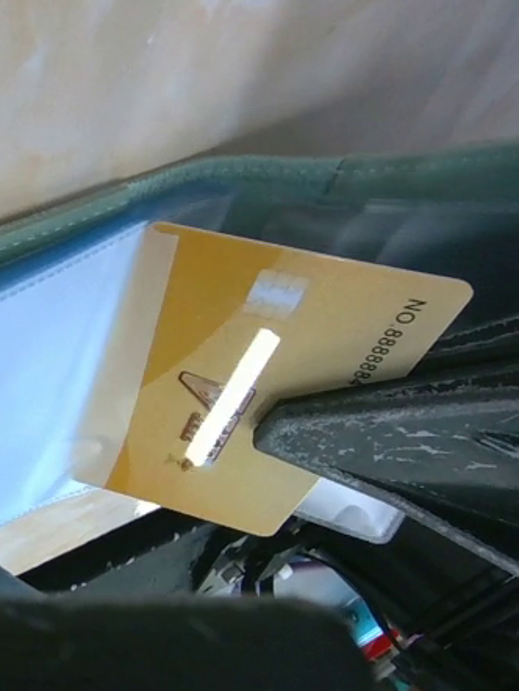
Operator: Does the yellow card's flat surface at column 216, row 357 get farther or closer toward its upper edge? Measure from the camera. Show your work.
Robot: Normal (right, down, forward): [0.04, 0.60, -0.80]
Result: Closer
